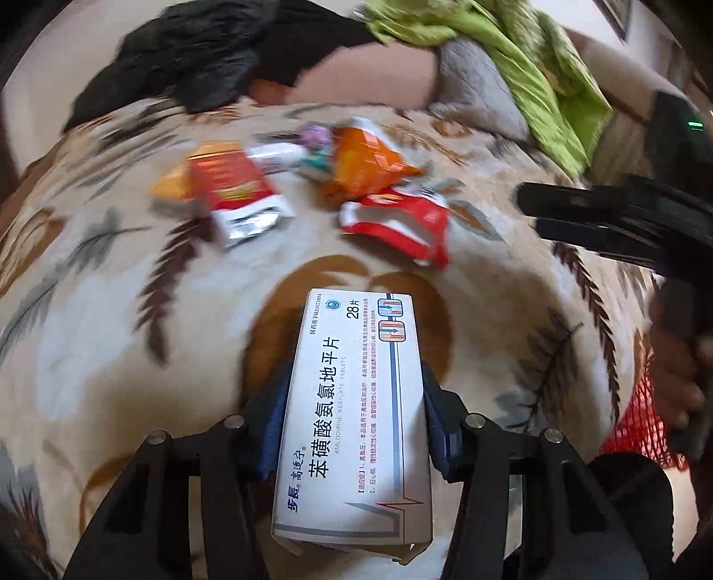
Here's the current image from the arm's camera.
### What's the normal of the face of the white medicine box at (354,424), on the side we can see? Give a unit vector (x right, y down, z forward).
x=0.03, y=-0.72, z=-0.69

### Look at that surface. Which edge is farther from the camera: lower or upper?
Upper

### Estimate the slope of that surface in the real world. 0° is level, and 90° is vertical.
11 deg

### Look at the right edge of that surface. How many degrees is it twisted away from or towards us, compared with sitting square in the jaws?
Away by 1 deg

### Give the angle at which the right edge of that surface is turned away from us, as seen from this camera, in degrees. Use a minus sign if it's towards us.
1

